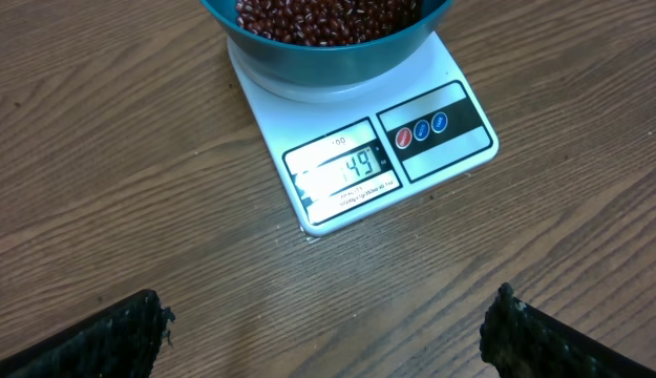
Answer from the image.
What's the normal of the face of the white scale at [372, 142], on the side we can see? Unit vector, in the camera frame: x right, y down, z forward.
x=-0.01, y=-0.20, z=-0.98
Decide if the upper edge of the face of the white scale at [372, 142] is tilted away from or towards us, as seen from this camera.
Away
